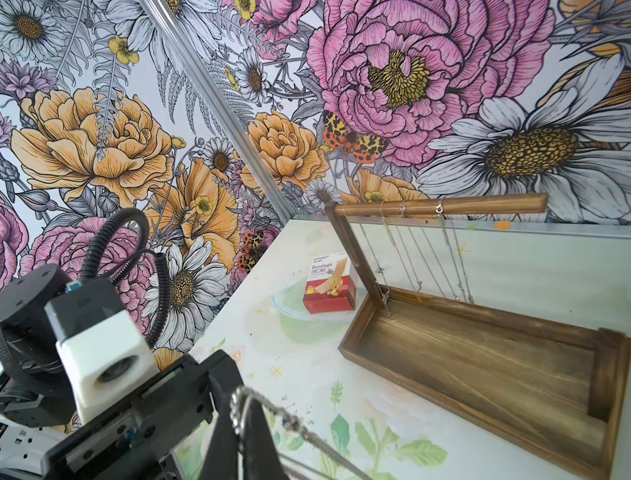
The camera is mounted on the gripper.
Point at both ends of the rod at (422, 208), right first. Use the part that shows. (546, 204) and (335, 212)
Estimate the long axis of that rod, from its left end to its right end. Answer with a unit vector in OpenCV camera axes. (0.79, 0.05, -0.62)
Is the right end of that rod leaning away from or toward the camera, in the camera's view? toward
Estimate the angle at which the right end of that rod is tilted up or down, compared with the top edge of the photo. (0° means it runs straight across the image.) up by 2°
